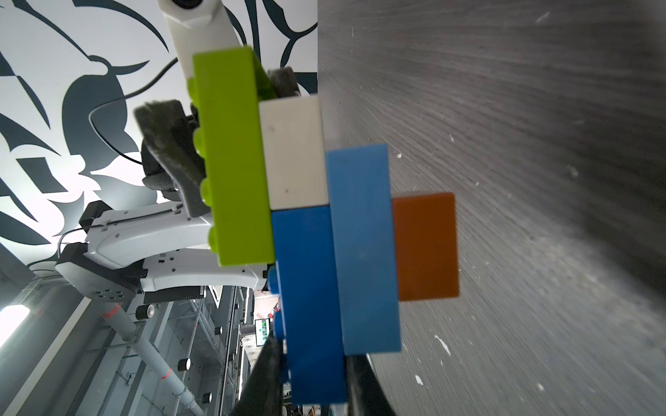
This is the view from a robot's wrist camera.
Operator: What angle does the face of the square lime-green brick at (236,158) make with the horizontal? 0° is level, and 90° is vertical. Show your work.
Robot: Normal (right, down, forward): x=0.01, y=0.08, z=-1.00
Up: x=-0.98, y=0.10, z=-0.19
Result: 79°
